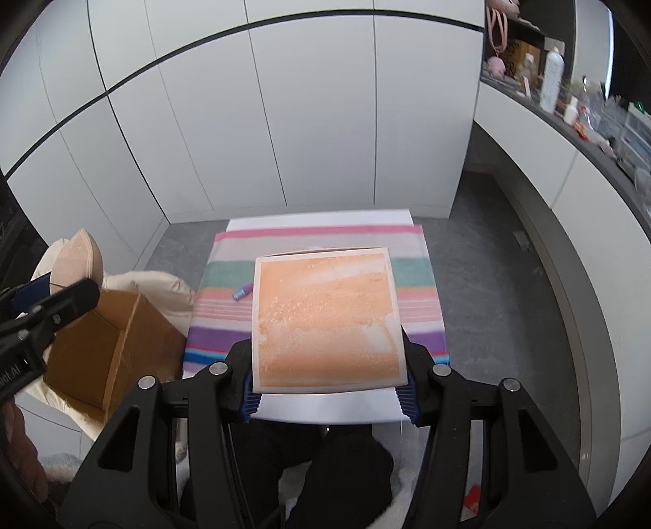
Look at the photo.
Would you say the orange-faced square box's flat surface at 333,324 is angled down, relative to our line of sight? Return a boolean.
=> False
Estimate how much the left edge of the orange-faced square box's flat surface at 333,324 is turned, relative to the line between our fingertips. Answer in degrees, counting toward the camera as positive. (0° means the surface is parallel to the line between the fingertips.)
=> -2
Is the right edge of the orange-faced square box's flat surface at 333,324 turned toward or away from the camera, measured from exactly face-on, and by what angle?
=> Toward by 1°
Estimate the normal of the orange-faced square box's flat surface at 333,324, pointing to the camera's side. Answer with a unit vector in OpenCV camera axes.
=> [-0.04, -0.40, -0.92]
